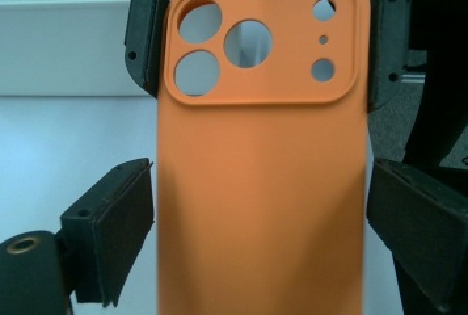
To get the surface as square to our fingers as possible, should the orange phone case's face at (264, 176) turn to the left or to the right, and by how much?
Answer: turn it 8 deg right
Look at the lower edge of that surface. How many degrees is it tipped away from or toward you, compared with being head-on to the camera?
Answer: 6 deg away
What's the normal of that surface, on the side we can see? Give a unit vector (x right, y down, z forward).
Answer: (-0.12, 0.04, -0.99)
